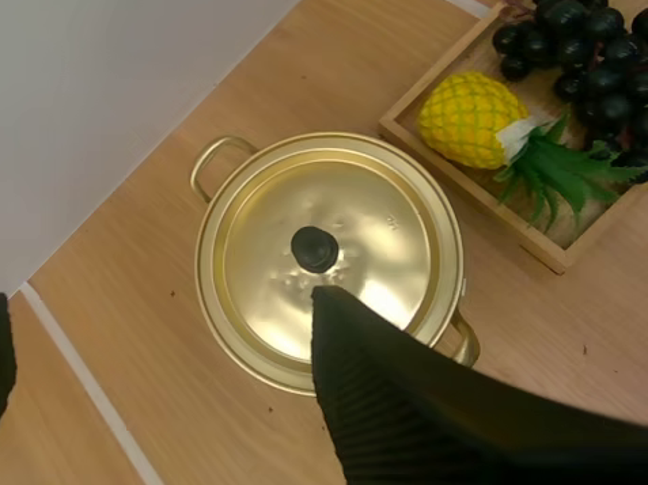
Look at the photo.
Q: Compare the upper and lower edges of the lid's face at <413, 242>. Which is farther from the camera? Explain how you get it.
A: Normal (right, down, forward): x=-0.22, y=-0.21, z=-0.95
Result: Upper.
